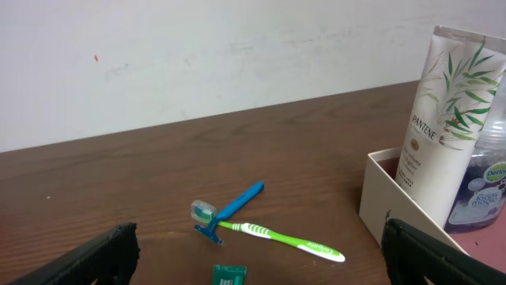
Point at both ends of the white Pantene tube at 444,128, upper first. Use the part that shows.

476,24 and 416,218

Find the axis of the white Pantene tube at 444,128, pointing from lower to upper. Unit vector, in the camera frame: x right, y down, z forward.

(0.00, -0.93, -0.38)

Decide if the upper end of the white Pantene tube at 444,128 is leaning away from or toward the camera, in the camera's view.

toward the camera

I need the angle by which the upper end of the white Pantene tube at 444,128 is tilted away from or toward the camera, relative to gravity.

away from the camera by 11 degrees

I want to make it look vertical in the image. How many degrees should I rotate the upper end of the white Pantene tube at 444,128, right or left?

turn it left by 17 degrees

